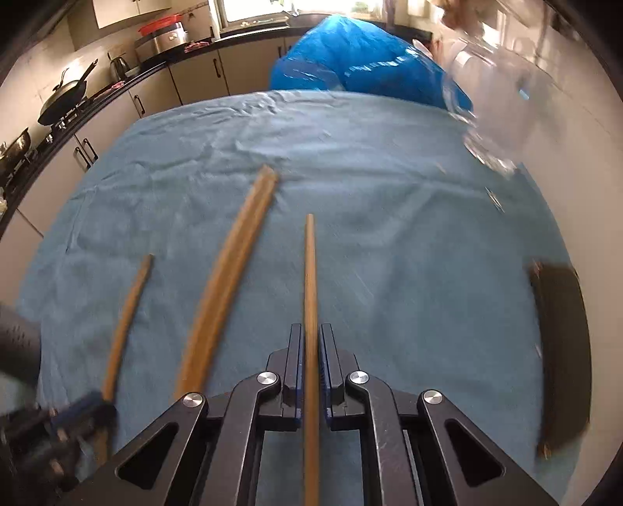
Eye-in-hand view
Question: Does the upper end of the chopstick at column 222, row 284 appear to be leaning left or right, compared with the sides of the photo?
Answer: right

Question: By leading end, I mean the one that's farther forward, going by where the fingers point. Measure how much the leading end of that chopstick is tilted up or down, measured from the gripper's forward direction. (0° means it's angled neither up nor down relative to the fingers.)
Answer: 47° up

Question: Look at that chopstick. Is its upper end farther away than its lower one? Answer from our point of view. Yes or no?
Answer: yes

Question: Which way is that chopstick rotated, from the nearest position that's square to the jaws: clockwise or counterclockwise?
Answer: clockwise

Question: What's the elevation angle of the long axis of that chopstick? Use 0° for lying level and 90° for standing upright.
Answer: 0°

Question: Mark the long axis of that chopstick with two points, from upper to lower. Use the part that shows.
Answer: column 272, row 168 and column 185, row 404

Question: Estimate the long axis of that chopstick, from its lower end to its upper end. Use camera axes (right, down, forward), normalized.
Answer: x=0.20, y=-0.83, z=0.52

